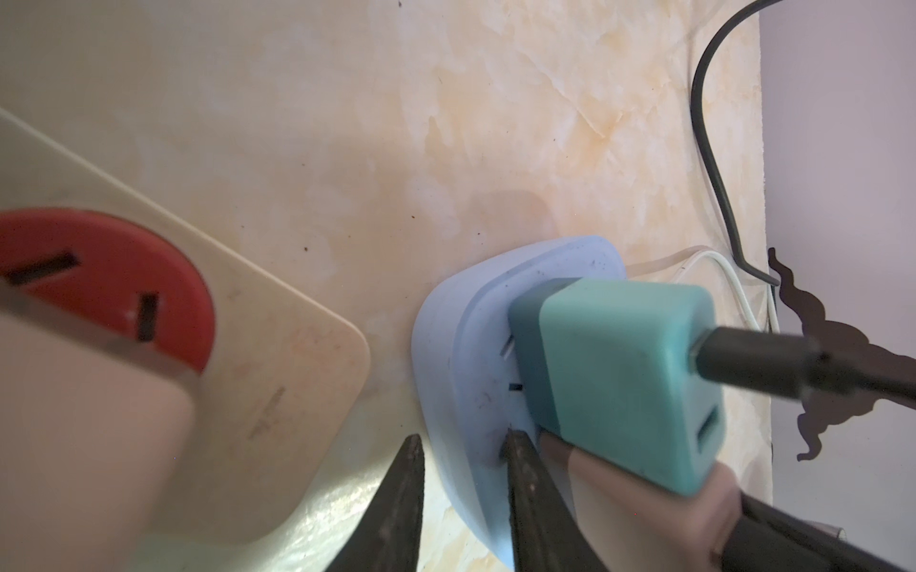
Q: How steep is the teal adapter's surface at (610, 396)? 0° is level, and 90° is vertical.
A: 85°
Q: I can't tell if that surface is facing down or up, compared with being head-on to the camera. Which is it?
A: down
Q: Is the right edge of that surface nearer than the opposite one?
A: yep
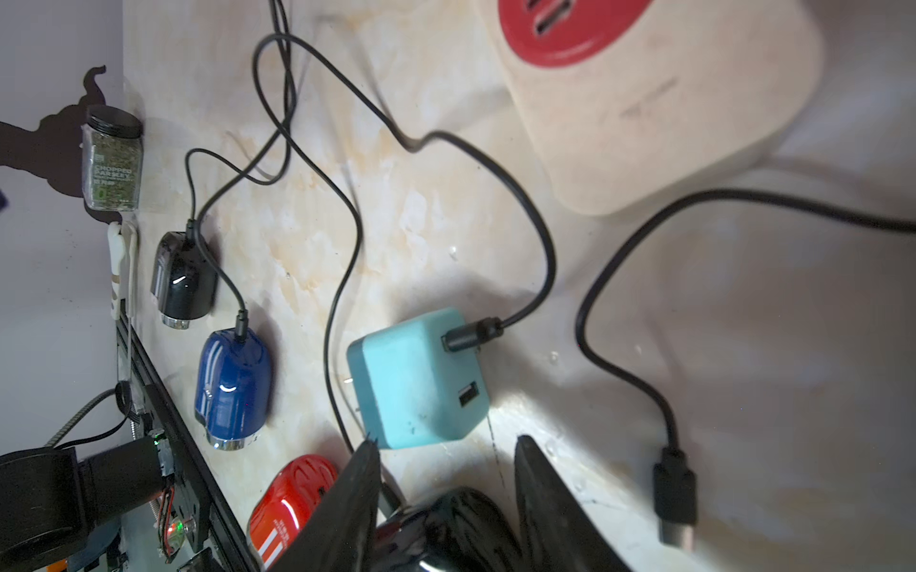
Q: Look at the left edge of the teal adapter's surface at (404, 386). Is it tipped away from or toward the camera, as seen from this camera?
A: away
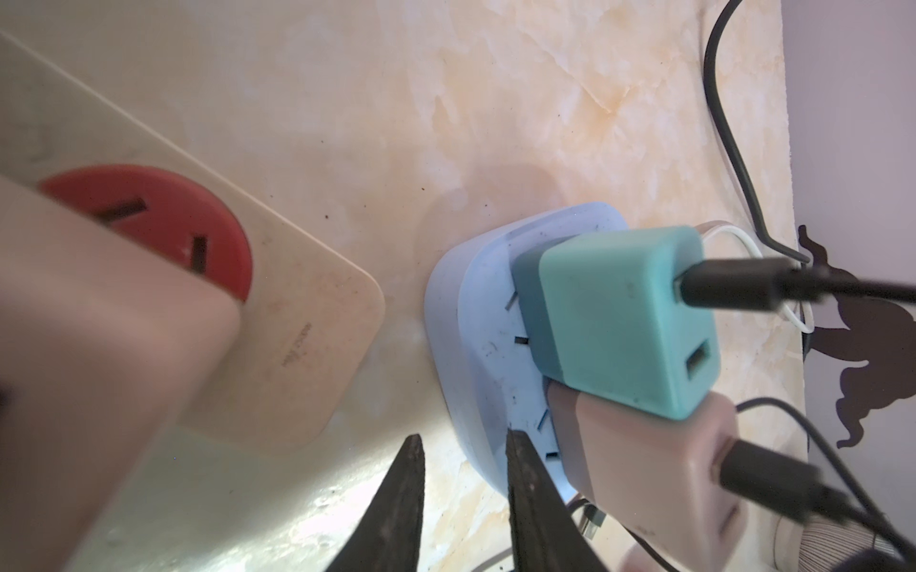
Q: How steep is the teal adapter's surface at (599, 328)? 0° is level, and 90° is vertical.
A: 88°
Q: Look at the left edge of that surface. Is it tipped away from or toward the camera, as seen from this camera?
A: away
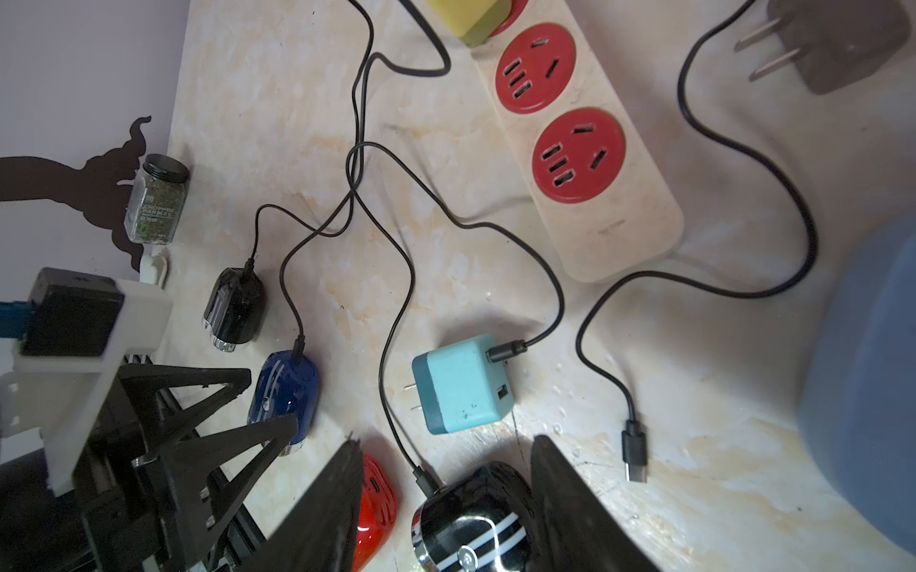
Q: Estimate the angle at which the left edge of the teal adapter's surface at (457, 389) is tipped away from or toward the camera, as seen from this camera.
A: 28° away
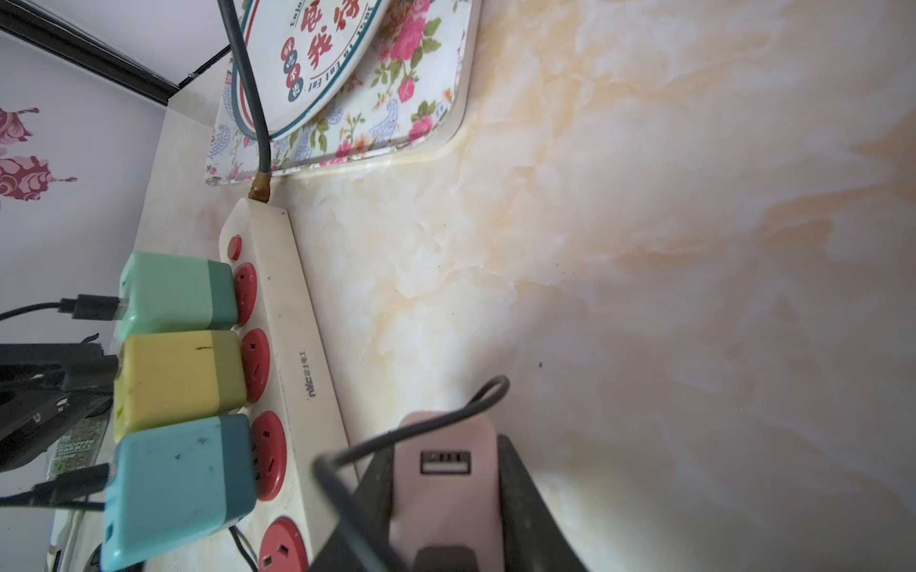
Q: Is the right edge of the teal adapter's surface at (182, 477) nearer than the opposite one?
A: nope
